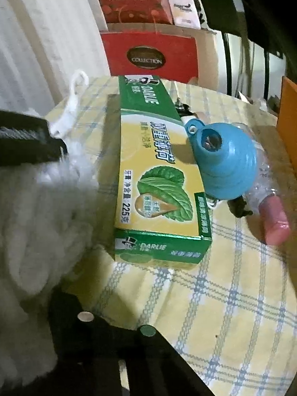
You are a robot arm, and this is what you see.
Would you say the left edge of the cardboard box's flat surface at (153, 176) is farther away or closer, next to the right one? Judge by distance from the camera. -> closer
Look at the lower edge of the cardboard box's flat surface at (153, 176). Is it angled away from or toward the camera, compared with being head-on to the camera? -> toward
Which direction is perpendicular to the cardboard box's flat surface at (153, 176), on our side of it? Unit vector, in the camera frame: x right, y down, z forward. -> (0.10, -0.63, -0.77)
